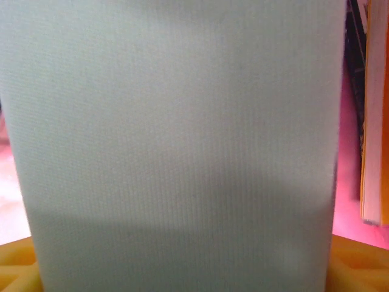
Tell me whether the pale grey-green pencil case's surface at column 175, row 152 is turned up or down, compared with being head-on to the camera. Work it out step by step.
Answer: Normal (right, down, forward): [-0.04, 0.16, -0.99]
Result: Down.
